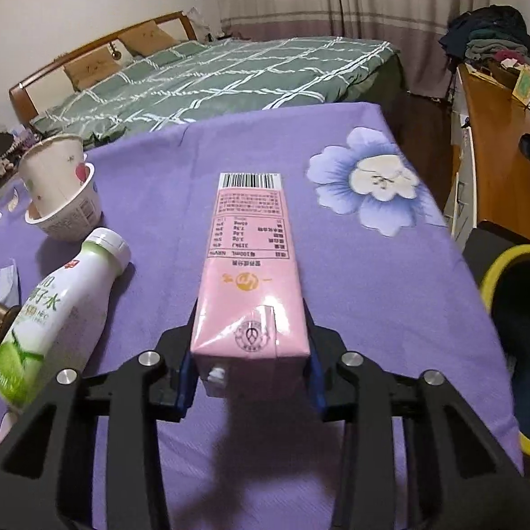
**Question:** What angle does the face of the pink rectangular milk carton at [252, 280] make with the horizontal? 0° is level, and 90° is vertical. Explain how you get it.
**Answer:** Normal (right, down, forward): (0.06, -0.68, -0.73)
Up: (-0.14, -0.57, -0.81)
Result: 14°.

